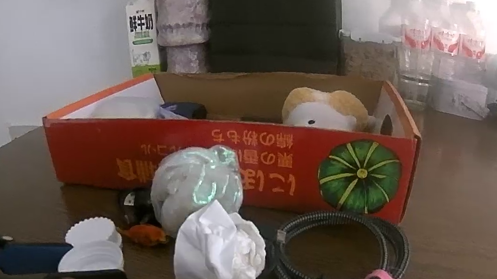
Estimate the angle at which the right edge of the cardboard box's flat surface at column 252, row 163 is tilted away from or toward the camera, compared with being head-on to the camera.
16° toward
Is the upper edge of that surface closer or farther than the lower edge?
closer
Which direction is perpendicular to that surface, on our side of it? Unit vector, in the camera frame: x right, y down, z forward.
(-0.26, 0.39, -0.89)
